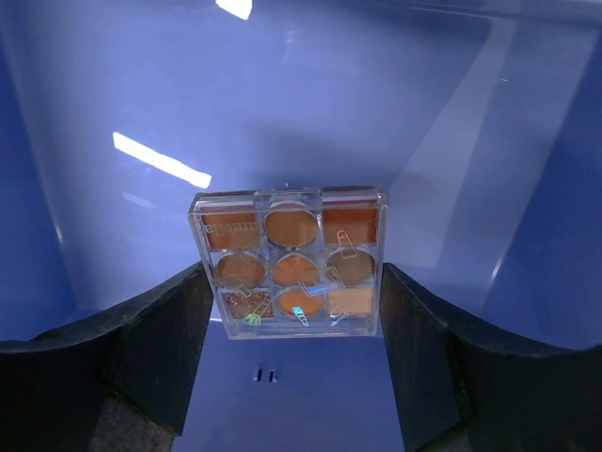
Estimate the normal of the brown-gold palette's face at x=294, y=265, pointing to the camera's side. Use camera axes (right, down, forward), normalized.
[-0.03, 0.57, -0.82]
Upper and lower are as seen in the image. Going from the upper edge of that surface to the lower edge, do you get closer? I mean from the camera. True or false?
false
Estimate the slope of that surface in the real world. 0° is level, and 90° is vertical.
5°
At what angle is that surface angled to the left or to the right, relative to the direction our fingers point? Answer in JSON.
{"direction": "none", "degrees": 0}
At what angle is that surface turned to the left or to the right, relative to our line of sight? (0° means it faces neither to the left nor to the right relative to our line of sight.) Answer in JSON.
{"direction": "left", "degrees": 3}
